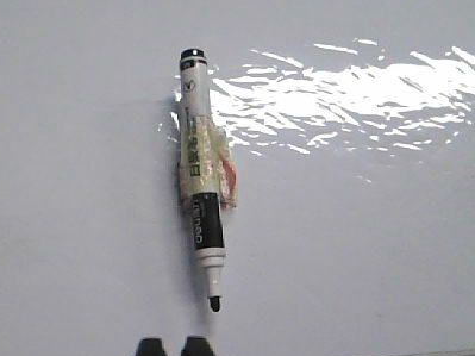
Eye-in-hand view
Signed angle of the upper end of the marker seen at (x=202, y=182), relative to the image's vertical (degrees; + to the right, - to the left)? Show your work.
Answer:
Ends: upper (x=189, y=49); lower (x=216, y=311)
Result: -6
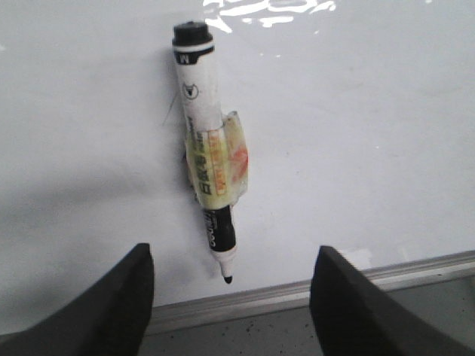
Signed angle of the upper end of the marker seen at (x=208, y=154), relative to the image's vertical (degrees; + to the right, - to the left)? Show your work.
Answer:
Ends: upper (x=190, y=22); lower (x=226, y=283)
Result: -8
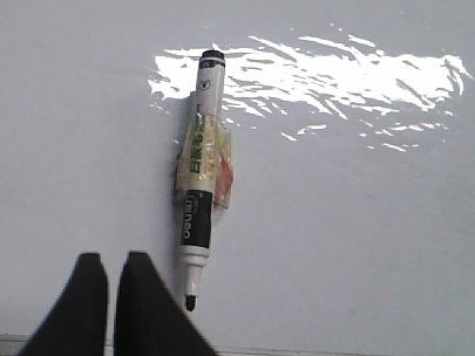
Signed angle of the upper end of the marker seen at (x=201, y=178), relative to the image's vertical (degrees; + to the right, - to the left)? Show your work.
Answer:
Ends: upper (x=211, y=49); lower (x=191, y=311)
Result: 4
